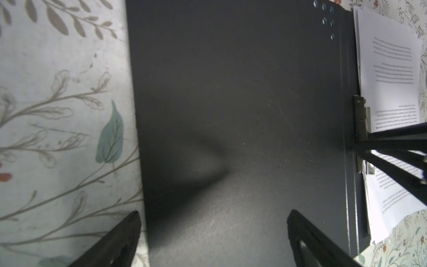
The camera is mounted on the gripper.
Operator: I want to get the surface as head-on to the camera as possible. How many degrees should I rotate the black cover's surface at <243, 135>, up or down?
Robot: turn it 1° up
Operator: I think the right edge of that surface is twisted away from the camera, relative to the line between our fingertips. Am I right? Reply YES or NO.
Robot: YES
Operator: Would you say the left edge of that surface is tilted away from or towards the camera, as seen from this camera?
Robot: towards
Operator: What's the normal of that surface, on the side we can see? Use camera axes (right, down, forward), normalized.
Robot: [0.40, 0.00, -0.92]
